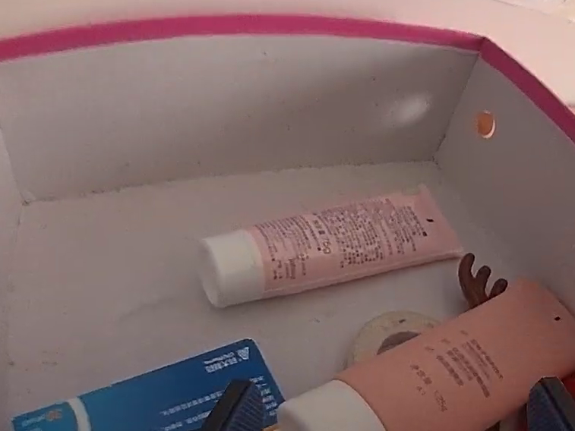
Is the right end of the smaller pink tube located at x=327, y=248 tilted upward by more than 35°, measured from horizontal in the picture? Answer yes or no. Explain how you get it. Ends: right x=455, y=216; left x=200, y=281
Result: No
